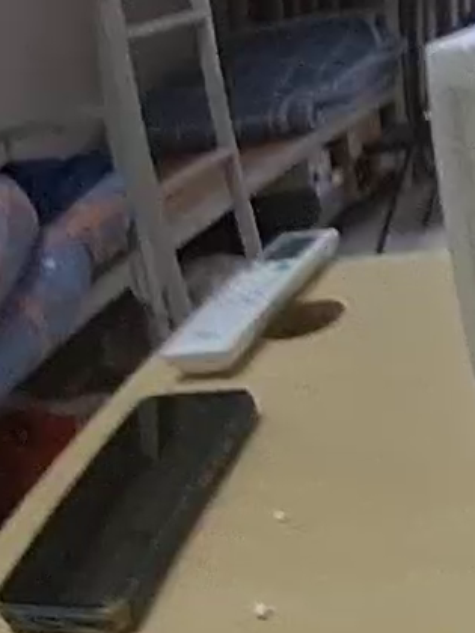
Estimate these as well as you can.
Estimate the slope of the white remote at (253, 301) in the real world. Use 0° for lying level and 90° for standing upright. 1°.
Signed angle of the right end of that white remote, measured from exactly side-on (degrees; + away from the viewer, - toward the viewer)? 53
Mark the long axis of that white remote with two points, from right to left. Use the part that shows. (333, 225) and (177, 380)
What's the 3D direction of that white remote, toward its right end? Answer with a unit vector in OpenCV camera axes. (0.48, -0.42, 0.77)
